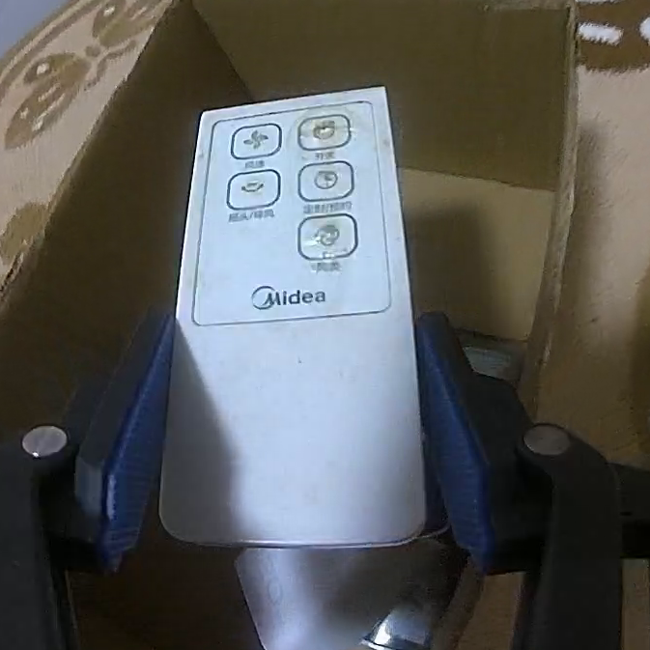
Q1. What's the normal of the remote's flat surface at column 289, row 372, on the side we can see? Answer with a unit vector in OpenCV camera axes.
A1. [-0.14, -0.33, -0.93]

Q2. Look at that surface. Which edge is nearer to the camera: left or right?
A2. The right edge

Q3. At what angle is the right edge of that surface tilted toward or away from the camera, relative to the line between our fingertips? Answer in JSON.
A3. {"direction": "toward", "degrees": 11}

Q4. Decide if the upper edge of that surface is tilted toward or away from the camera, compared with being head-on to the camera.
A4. Away

